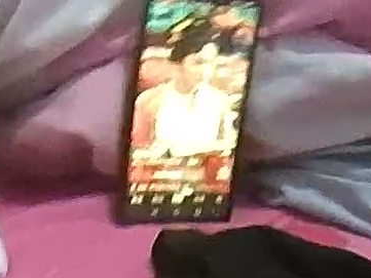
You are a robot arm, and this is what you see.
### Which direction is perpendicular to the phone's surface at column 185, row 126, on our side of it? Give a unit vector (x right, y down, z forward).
(0.28, -0.02, -0.96)

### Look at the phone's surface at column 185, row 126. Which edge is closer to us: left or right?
The left edge.

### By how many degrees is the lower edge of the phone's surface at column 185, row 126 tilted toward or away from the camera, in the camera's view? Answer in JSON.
{"direction": "toward", "degrees": 2}

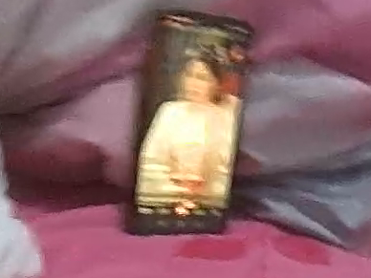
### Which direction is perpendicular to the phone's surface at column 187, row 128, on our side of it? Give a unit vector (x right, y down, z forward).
(0.37, -0.03, -0.93)

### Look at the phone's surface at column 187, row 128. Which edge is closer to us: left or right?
The left edge.

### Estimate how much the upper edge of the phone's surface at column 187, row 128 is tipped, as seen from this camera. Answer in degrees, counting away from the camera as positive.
2

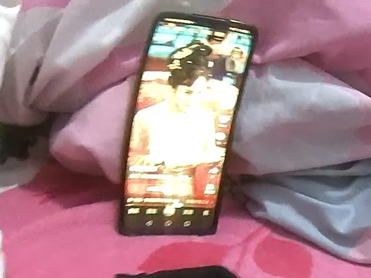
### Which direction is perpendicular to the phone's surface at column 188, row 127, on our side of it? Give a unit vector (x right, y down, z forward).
(0.08, 0.03, -1.00)

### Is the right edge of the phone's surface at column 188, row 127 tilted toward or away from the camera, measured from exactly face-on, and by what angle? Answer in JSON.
{"direction": "away", "degrees": 5}

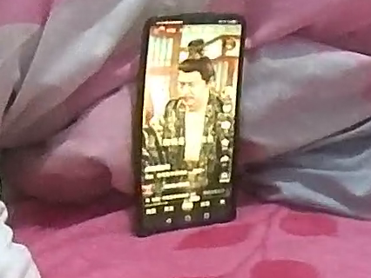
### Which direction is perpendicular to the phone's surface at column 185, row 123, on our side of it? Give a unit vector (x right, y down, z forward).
(0.23, -0.09, -0.97)

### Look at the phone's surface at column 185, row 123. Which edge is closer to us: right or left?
The left edge.

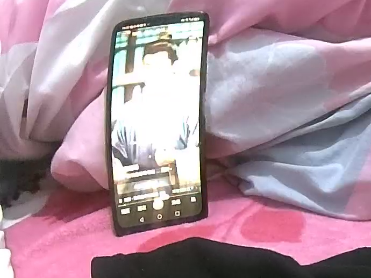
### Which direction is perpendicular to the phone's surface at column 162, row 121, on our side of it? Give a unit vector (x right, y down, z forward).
(-0.06, -0.05, -1.00)

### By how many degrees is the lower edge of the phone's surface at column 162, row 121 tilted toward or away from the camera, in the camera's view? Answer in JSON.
{"direction": "toward", "degrees": 6}

